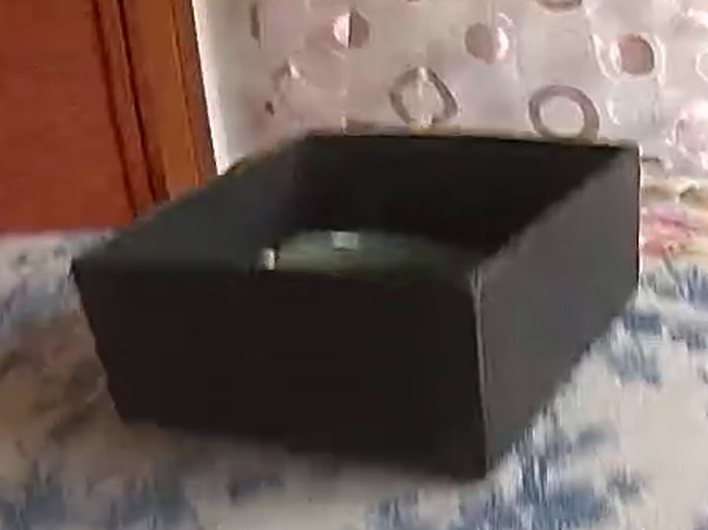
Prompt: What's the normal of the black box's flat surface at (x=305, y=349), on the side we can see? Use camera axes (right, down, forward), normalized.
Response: (-0.50, 0.38, -0.78)

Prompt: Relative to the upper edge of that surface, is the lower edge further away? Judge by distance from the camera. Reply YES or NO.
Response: YES

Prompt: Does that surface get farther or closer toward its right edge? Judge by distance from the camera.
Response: Closer.

